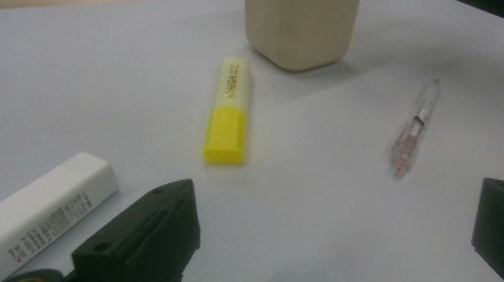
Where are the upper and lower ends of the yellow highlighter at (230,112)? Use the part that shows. (238,57) and (222,165)
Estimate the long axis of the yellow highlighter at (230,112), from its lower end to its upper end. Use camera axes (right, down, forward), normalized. [0.04, -0.65, 0.76]
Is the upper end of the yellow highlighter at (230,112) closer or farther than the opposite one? Farther.
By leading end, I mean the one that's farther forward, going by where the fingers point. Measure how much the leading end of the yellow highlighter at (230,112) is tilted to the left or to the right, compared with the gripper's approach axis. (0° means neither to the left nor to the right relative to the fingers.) 5° to the left.
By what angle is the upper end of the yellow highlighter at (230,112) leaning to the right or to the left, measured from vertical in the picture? 8° to the right.
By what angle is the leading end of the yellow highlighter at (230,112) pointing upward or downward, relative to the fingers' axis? 29° upward.
